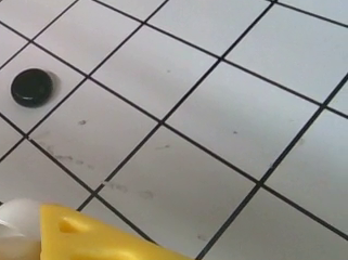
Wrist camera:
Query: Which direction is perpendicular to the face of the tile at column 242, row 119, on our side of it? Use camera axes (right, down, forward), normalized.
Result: [0.00, -0.51, -0.86]
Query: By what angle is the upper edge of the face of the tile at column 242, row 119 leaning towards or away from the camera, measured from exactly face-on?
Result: 32 degrees away
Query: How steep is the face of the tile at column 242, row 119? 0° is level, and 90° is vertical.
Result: 0 degrees
